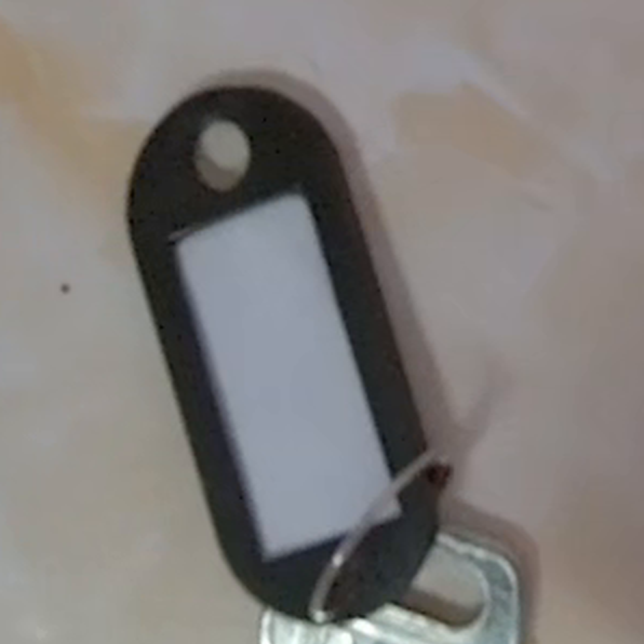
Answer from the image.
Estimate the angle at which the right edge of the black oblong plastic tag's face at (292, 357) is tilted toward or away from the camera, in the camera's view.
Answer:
19° toward.
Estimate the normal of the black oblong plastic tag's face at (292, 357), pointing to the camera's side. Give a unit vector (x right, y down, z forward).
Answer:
x=-0.30, y=0.07, z=-0.95
